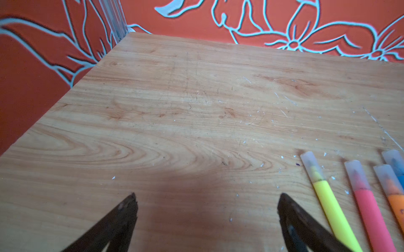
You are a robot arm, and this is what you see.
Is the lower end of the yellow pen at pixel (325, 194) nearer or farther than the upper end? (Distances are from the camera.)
Nearer

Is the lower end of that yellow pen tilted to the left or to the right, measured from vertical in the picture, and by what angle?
To the right by 26°

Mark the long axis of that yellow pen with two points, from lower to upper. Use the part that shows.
(353, 251) and (305, 152)

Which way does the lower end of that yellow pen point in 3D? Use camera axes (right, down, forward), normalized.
(0.00, 0.79, -0.61)

